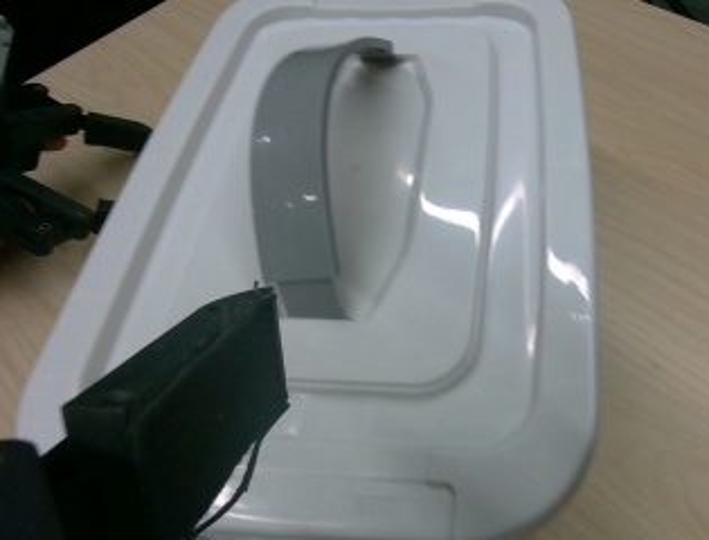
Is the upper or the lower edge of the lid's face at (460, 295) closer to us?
lower
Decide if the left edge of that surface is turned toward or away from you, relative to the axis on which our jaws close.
away
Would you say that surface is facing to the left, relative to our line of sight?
yes
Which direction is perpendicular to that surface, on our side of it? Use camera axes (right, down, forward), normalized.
[-0.33, -0.51, -0.79]
